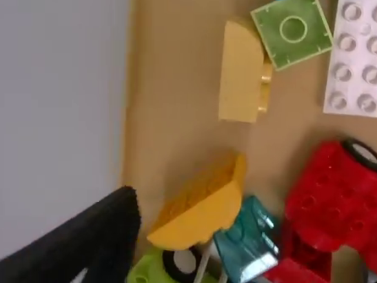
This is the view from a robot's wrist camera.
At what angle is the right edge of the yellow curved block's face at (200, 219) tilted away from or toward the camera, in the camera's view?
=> toward the camera by 17 deg
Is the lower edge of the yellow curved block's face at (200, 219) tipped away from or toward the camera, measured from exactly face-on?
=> away from the camera
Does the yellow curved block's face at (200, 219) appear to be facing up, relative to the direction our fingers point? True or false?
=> true
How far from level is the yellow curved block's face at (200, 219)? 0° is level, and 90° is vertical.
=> 1 deg
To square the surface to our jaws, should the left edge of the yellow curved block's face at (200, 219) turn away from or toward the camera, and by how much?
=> turn it toward the camera by 3 deg
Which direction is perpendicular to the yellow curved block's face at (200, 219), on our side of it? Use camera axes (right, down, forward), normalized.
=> (-0.27, 0.46, -0.85)
